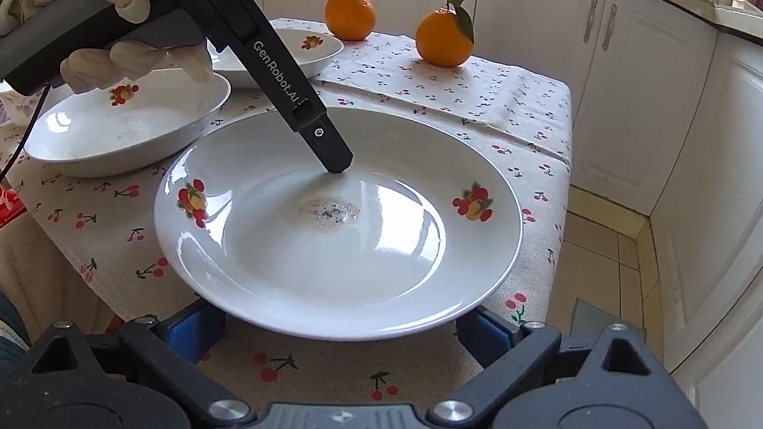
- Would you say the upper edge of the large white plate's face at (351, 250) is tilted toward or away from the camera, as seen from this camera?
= away from the camera
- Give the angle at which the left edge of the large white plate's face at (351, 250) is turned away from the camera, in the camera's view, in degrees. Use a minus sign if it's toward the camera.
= -5
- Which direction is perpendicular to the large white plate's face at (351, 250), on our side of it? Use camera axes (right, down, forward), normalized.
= (0.11, -0.77, -0.63)
